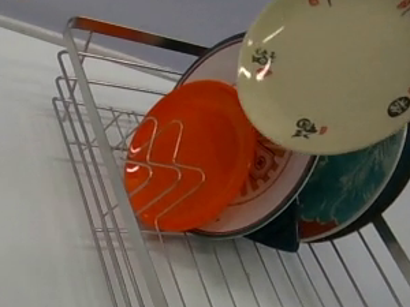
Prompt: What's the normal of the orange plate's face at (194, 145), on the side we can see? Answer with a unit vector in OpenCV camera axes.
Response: [-0.50, -0.30, -0.82]

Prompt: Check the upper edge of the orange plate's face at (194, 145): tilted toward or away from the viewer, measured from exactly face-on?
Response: away

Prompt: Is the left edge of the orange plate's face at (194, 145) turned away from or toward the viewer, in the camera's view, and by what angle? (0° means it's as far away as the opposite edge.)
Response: away by 33 deg

